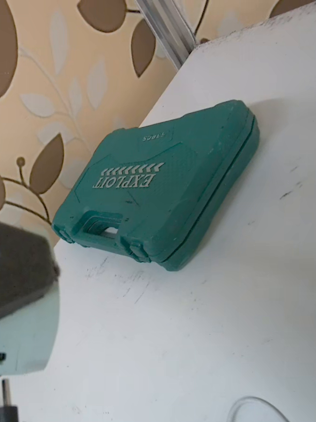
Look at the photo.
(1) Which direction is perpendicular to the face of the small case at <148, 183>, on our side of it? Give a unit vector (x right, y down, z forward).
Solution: x=-0.52, y=-0.60, z=-0.61
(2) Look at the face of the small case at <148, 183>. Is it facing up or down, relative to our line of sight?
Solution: up
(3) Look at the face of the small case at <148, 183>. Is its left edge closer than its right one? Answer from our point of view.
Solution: no
